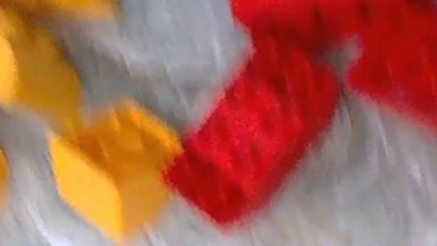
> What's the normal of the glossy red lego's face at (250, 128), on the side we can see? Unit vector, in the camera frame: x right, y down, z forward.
(-0.47, -0.24, -0.85)
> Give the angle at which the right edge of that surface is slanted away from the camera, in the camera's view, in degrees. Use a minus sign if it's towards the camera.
-26
